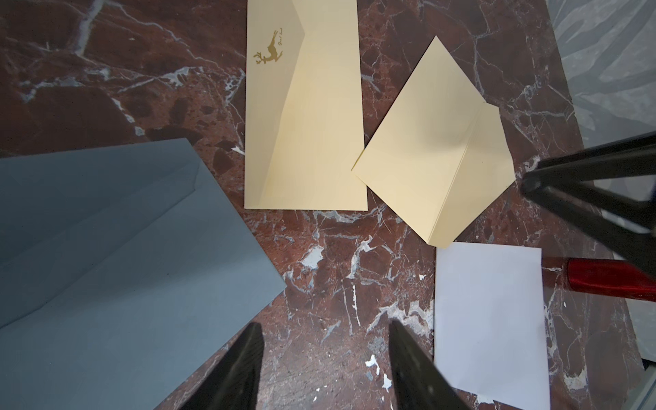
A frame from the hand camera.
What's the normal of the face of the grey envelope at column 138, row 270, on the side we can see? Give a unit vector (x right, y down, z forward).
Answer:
(0.40, -0.13, -0.91)
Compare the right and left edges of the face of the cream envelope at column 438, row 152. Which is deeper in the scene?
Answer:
The right edge
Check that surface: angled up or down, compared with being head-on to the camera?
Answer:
Up
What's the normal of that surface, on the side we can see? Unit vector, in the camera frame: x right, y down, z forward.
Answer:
(0.40, -0.14, -0.91)
